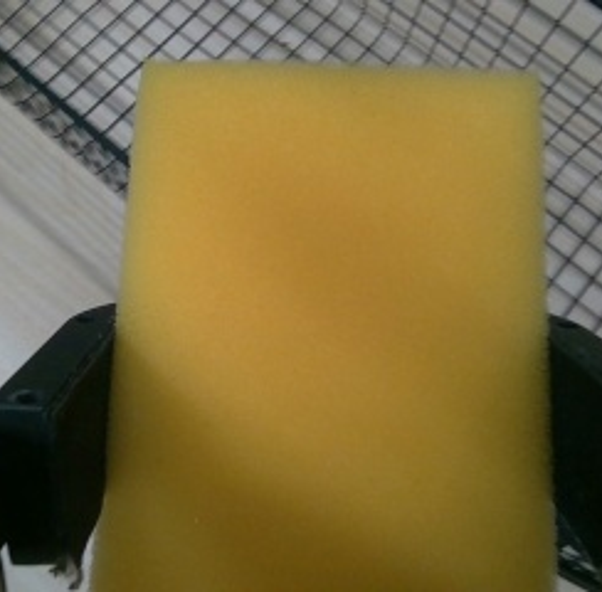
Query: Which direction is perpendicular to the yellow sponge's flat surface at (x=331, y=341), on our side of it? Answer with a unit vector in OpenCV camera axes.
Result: (0.06, -0.12, -0.99)
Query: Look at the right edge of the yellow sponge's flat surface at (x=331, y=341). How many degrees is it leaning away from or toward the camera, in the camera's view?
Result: Away by 7°
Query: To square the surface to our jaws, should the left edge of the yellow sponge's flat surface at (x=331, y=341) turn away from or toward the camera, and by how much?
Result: Turn it toward the camera by 1°
